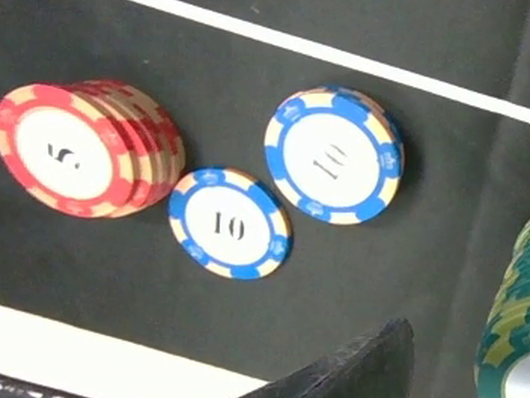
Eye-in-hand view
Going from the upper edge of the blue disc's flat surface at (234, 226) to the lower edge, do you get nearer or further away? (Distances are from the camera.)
Further away.
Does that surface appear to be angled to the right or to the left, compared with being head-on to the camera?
Left.
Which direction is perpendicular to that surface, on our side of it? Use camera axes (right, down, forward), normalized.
(-0.46, 0.38, -0.80)
